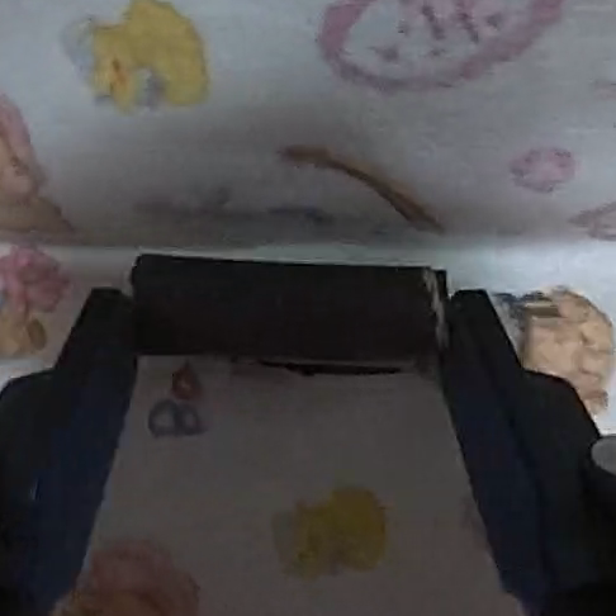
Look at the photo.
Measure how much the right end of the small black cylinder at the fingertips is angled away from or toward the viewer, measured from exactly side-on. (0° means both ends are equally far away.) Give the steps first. Ends: right 444,317; left 129,308
Axis, left to right (right, down, forward): [1.00, 0.02, -0.05]
Result: 4 deg toward the viewer.
